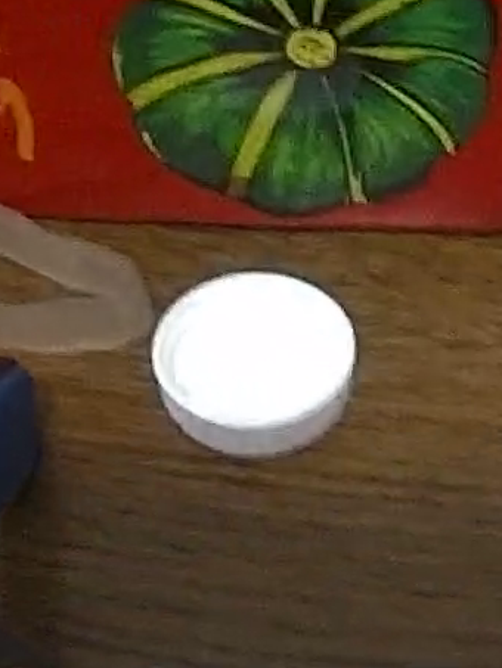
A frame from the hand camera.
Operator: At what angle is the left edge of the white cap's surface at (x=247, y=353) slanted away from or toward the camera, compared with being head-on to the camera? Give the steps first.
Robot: Normal (right, down, forward): (-0.07, -0.61, -0.79)
Result: away from the camera by 5 degrees
